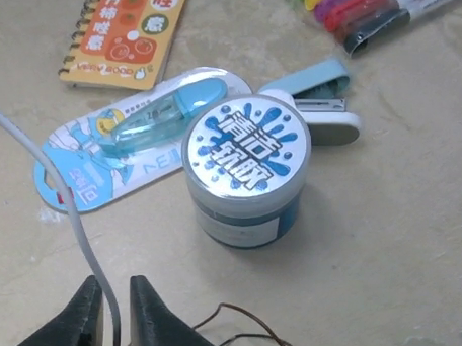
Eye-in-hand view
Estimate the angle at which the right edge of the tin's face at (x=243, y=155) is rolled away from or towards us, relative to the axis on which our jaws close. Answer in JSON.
{"direction": "towards", "degrees": 16}
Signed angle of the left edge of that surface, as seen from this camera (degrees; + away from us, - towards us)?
2
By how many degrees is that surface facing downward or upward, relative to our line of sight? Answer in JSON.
{"direction": "up", "degrees": 30}
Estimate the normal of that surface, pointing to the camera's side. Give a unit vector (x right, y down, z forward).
x=-0.06, y=-0.47, z=-0.88
